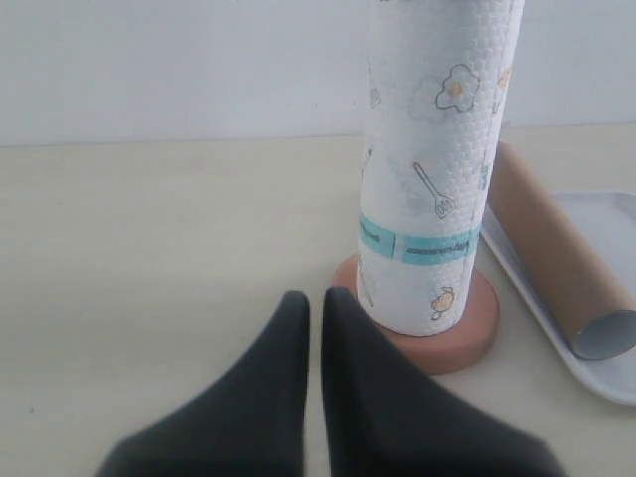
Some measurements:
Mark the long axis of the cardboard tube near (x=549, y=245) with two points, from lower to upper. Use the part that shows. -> (x=618, y=354) and (x=488, y=149)
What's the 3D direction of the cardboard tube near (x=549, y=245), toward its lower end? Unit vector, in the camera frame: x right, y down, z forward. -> (0.05, 0.65, -0.75)
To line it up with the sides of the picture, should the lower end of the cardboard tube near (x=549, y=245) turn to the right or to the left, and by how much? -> Turn it to the left by 32°.
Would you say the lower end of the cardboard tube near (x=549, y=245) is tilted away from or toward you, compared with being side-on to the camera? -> Toward me.
